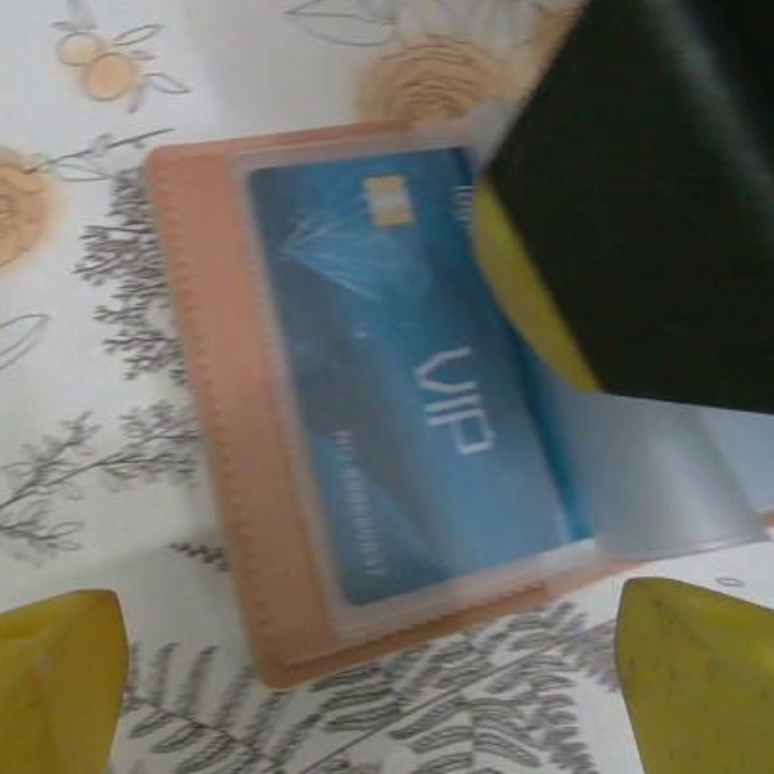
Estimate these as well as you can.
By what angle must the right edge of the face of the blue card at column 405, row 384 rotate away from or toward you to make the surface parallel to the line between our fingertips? Turn it 11° toward me.
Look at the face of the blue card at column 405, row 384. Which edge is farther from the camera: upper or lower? Upper.
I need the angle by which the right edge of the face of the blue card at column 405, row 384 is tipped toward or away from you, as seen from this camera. 14° away.
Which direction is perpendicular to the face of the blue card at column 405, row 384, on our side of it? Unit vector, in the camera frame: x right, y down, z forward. x=0.22, y=-0.15, z=-0.97
